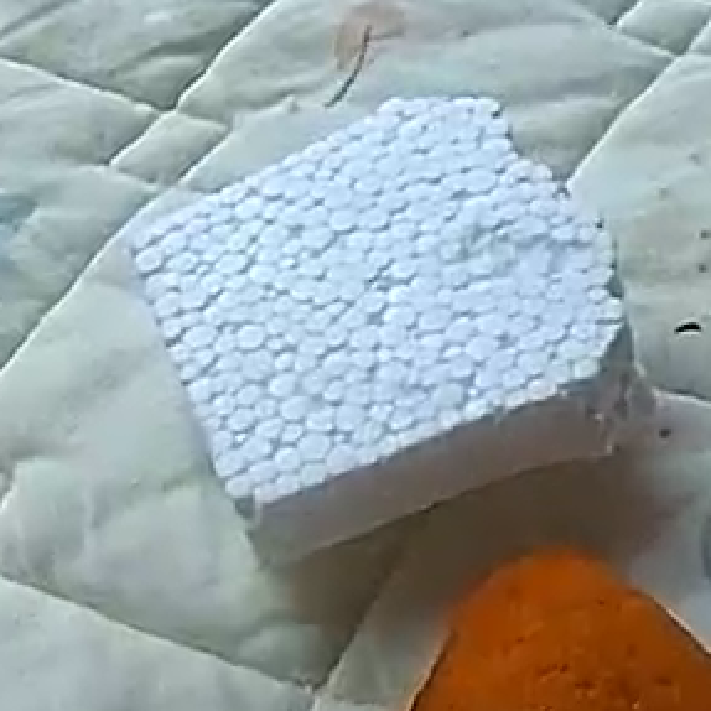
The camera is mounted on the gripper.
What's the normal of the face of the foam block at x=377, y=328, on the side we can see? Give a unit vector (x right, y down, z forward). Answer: [-0.17, -0.63, -0.75]
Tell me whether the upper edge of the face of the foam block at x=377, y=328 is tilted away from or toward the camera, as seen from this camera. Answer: away from the camera
